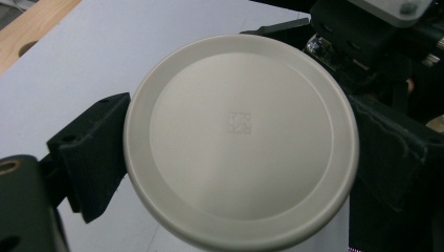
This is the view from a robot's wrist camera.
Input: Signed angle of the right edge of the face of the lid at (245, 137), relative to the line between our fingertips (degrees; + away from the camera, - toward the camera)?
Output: -1
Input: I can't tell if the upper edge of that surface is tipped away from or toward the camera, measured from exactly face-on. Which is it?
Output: Away from the camera
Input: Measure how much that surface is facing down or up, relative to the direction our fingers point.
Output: 37 degrees up
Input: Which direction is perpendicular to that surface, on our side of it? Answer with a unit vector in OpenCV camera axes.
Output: [-0.02, -0.34, -0.94]
